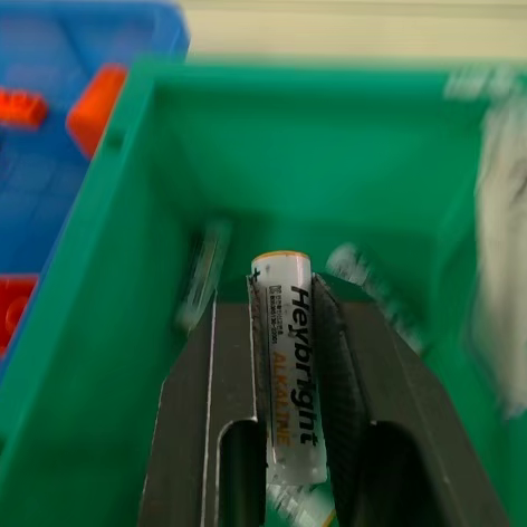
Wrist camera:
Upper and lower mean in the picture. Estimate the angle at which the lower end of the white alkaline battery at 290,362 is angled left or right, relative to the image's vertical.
Right by 5°.

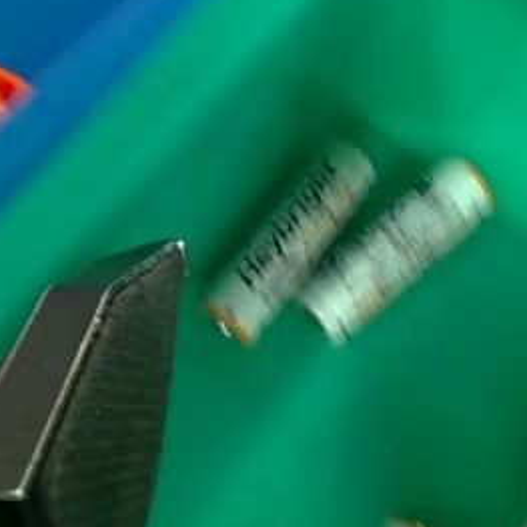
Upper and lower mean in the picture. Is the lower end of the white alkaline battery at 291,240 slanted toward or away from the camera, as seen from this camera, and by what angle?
Toward the camera by 13°.

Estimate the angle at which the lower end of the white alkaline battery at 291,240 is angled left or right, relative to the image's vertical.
Left by 38°.

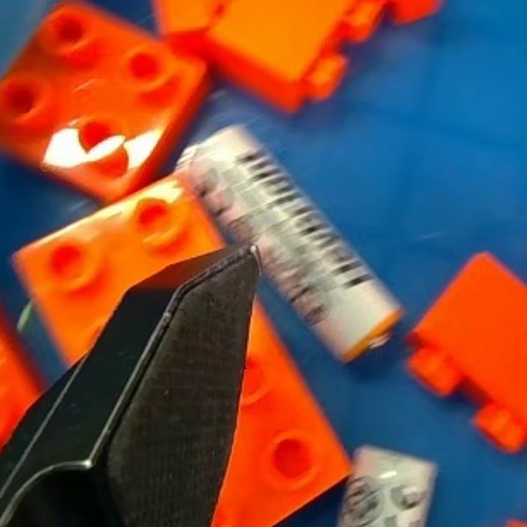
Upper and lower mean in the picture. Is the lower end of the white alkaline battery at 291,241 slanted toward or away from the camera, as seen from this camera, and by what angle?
Toward the camera by 13°.

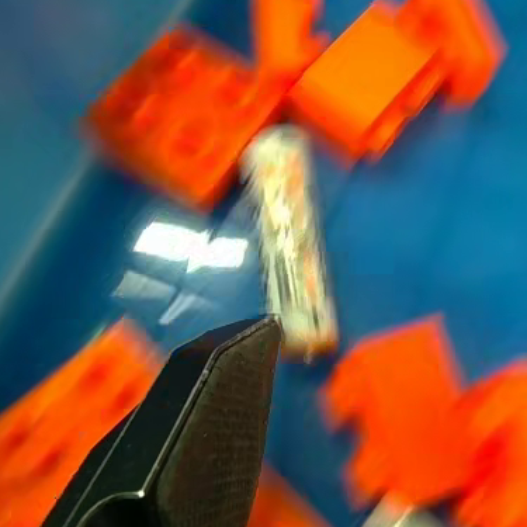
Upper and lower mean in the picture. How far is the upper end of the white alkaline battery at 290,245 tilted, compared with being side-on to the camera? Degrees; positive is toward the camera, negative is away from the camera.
-21

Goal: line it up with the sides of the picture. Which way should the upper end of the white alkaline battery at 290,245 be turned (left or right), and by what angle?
Turn it right by 11°.

